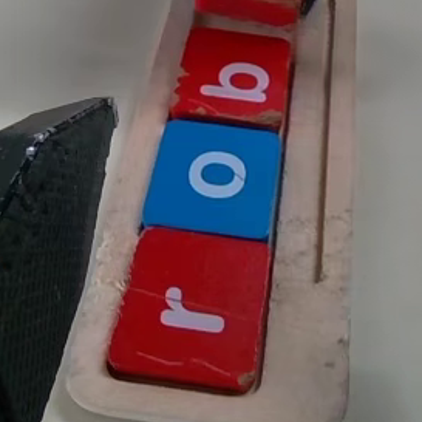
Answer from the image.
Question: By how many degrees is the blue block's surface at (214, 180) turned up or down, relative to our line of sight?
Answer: 30° up

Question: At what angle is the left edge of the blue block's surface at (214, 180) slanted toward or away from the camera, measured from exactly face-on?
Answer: 1° away

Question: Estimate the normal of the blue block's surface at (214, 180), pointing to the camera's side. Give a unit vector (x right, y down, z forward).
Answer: x=-0.01, y=-0.46, z=-0.89

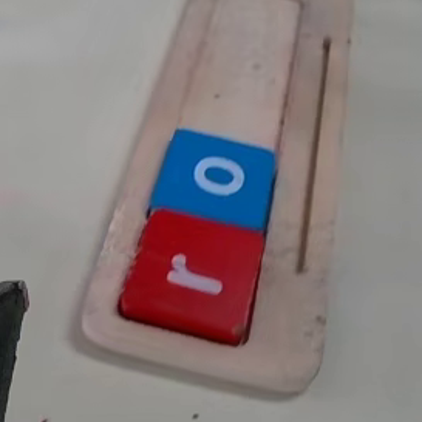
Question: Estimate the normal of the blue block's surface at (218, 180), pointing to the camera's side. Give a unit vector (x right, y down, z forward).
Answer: x=0.14, y=-0.62, z=-0.77

